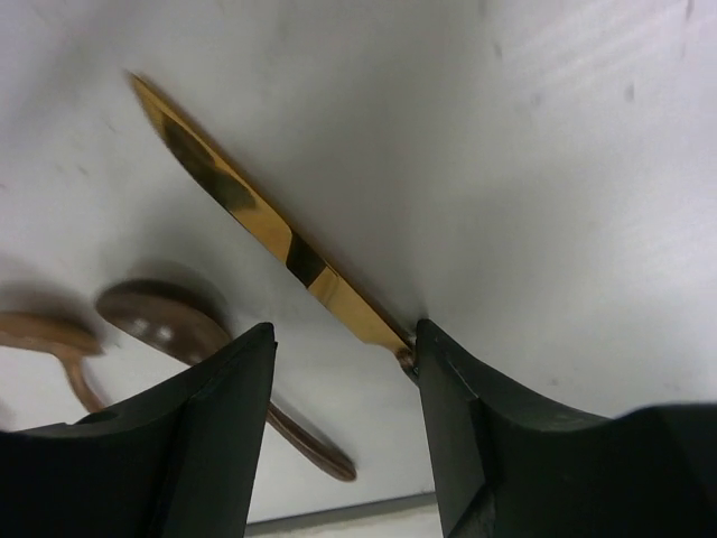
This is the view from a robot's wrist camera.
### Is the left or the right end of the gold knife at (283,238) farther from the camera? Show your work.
Ends: right (423,372); left (122,83)
Axis, left to right (right, down, forward): [0.60, 0.62, 0.50]
Result: the right end

